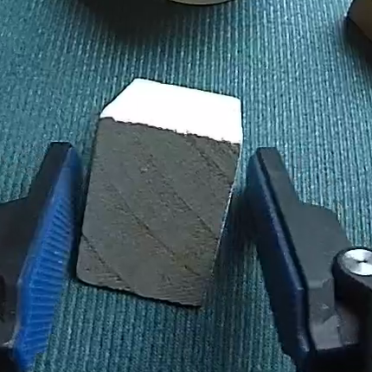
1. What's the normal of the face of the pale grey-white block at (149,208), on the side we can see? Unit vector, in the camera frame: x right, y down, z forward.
x=-0.06, y=0.30, z=-0.95
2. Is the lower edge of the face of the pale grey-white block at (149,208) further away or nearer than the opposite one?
Further away
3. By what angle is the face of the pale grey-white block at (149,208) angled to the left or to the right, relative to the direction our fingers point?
Left by 7°
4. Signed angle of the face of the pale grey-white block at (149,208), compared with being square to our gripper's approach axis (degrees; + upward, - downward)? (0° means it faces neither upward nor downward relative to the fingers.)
16
